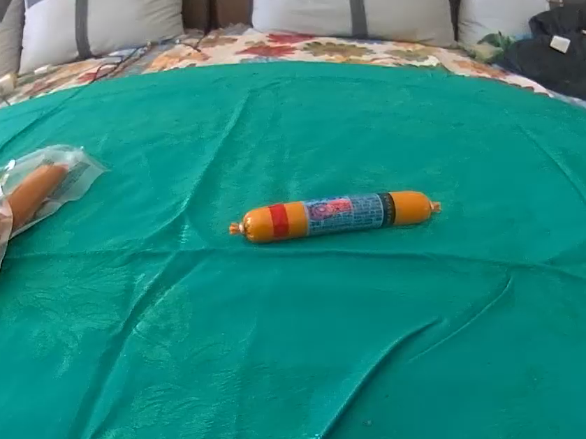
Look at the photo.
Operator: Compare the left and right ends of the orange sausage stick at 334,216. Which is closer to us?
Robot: left
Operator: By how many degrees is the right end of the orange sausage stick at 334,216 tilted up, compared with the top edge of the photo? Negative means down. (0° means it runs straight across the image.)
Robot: 7
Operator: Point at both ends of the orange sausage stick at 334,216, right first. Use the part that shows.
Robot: 439,206 and 229,232
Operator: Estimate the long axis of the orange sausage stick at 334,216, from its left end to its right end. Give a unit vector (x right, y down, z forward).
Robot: x=0.97, y=-0.14, z=0.19
